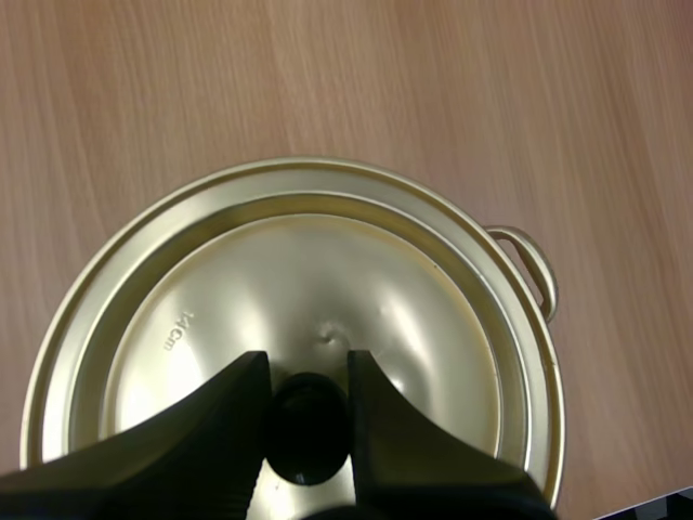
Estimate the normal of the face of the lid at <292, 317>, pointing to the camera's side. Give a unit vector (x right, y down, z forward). [0.08, -0.13, -0.99]
